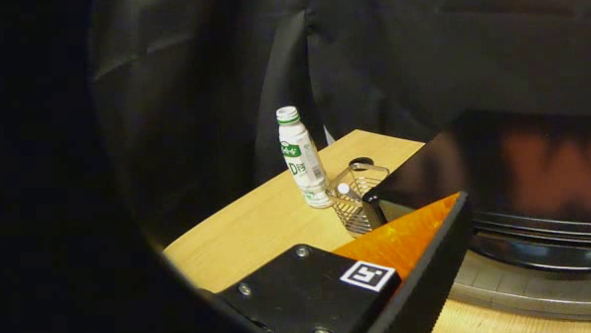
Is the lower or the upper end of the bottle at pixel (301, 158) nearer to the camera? Upper
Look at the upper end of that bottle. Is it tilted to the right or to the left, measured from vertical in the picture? Left
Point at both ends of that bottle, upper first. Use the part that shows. (286, 106) and (322, 208)
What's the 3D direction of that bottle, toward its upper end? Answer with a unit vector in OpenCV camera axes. [-0.28, -0.88, -0.39]
